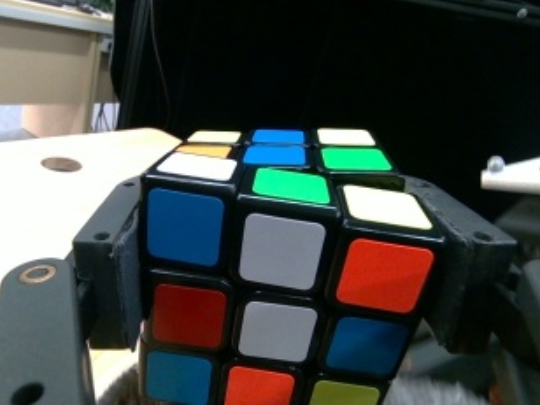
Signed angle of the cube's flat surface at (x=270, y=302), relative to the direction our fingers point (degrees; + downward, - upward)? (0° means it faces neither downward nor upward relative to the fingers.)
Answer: -1
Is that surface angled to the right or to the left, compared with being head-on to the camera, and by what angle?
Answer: Left by 3 degrees
